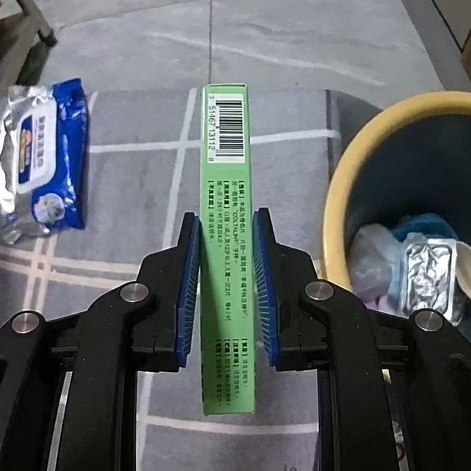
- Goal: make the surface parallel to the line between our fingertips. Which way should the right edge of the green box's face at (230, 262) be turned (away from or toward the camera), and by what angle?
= Turn it 3 degrees toward the camera.
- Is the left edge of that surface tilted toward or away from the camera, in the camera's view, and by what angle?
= 3 degrees toward the camera.
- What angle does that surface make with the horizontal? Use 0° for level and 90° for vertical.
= 13 degrees.
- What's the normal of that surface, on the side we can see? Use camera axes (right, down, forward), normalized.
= (0.07, -0.18, -0.98)
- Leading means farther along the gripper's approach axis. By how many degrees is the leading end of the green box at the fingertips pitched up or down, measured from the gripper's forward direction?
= 50 degrees up.
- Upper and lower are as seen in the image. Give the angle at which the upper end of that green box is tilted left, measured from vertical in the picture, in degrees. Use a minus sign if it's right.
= 1
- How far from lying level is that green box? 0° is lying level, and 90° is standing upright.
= 6 degrees.
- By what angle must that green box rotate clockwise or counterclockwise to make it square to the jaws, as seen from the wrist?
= Turn it 1 degree clockwise.
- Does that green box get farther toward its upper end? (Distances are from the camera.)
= Yep.
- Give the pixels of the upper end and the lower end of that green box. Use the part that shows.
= (225, 84) and (229, 414)
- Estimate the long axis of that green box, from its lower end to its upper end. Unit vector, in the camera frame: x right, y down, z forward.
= (-0.02, -0.99, 0.16)
